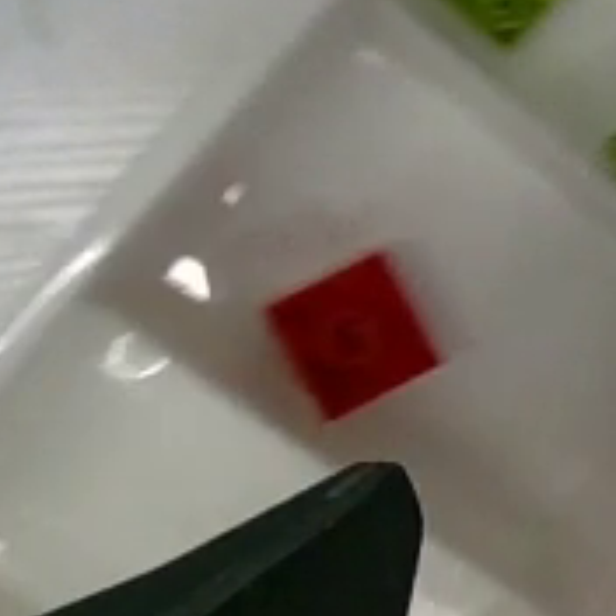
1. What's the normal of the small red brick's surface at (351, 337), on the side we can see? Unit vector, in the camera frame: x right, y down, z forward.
x=0.07, y=0.05, z=-1.00
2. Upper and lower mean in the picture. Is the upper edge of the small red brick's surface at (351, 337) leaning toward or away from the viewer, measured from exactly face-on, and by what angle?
4° toward
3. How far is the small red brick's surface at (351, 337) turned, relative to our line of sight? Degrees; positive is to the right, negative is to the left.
6
